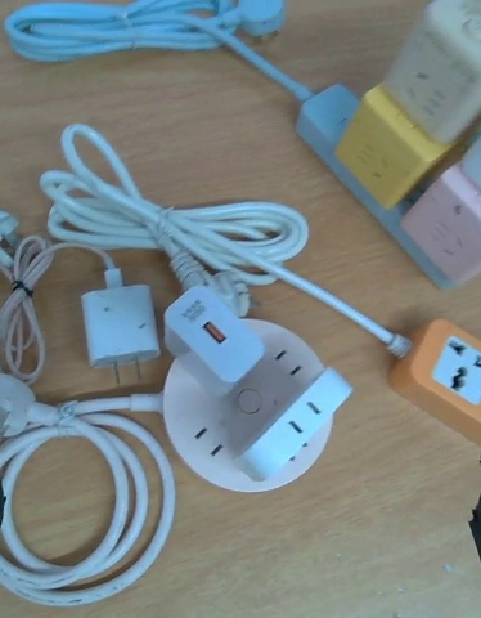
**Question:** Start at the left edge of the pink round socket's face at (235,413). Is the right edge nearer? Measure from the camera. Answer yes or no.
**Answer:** no

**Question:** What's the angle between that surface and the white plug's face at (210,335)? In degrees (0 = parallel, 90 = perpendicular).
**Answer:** 1 degree

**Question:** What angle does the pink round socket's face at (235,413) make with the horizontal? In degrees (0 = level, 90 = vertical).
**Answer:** 0 degrees

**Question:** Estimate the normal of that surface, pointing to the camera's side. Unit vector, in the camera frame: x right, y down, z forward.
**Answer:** (0.15, -0.32, -0.93)

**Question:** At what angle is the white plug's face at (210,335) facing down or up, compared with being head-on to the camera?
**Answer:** 16 degrees up

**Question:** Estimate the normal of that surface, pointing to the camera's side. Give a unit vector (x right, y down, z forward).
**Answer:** (0.14, -0.33, -0.93)

